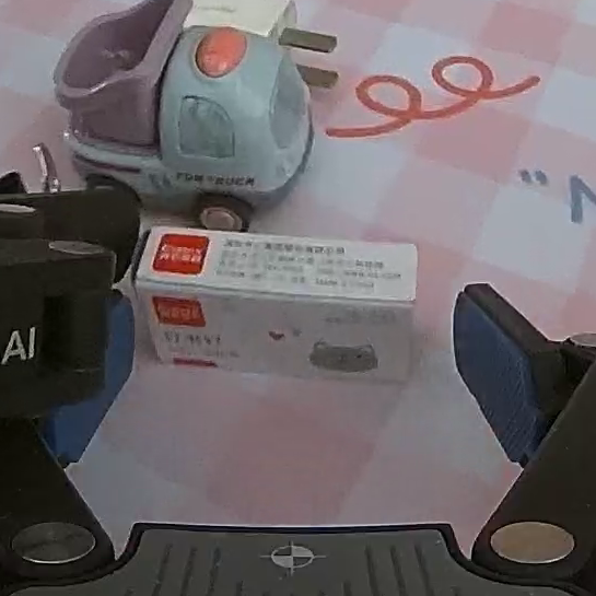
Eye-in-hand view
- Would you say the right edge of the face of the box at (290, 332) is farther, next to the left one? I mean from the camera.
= no
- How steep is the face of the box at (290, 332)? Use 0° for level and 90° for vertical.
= 89°
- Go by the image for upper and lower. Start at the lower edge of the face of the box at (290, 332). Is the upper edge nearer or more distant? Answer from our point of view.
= nearer
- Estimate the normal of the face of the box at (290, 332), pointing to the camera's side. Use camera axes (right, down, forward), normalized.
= [-0.13, 0.83, -0.54]
